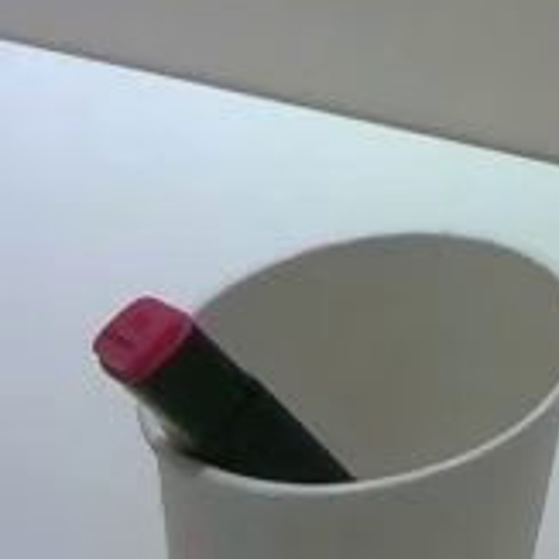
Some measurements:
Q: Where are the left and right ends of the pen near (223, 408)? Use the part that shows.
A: (112, 318) and (331, 496)
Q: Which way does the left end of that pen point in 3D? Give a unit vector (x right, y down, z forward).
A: (-0.52, -0.54, -0.66)
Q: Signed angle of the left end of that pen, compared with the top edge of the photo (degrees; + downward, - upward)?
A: -39
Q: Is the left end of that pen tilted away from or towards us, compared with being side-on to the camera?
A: Towards
